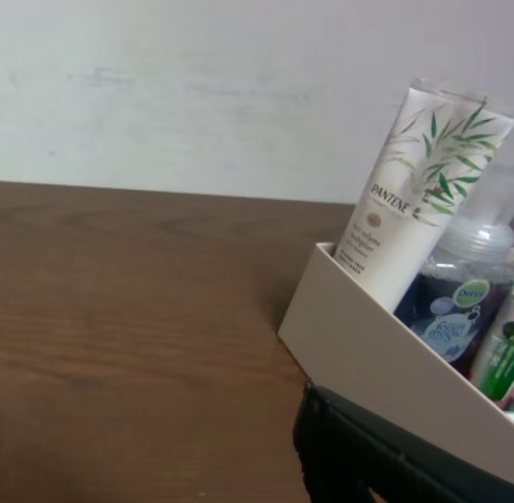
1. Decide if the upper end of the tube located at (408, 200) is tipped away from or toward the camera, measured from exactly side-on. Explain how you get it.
Ends: upper (468, 86); lower (357, 298)
Axis, lower to upper (right, down, forward): (0.31, -0.88, -0.35)
Result: toward
